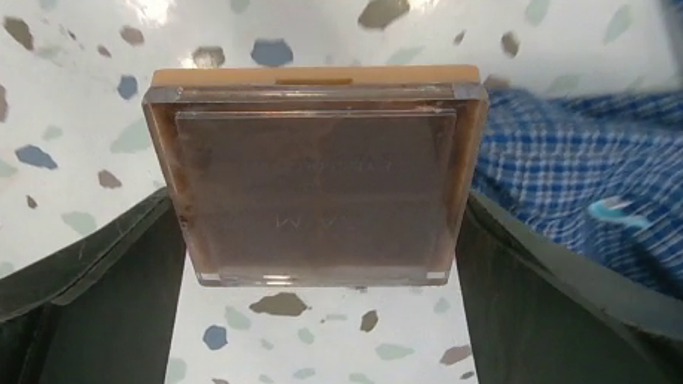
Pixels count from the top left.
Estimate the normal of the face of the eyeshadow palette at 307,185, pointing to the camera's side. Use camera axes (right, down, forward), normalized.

[0.00, 0.72, -0.69]

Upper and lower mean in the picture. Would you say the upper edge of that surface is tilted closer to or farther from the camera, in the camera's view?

closer

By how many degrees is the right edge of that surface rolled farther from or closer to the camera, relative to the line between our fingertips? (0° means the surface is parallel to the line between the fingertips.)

1° closer

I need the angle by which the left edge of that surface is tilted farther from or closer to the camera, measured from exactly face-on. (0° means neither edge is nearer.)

4° farther

